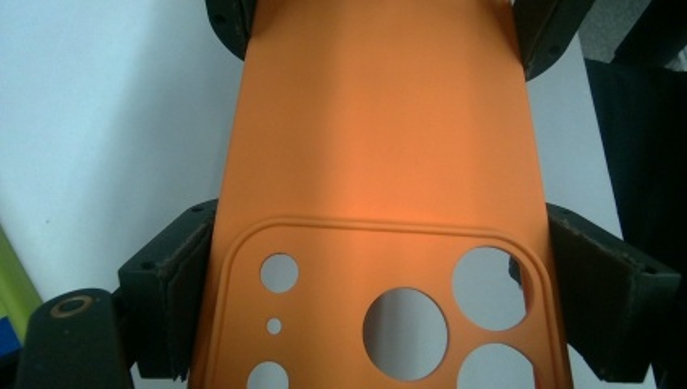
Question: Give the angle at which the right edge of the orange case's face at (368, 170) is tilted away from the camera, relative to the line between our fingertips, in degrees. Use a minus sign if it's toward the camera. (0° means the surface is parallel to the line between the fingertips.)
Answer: 1

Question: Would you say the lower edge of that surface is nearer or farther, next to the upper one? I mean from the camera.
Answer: nearer

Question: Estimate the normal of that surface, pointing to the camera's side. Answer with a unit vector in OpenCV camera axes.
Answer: [0.02, -0.34, -0.94]

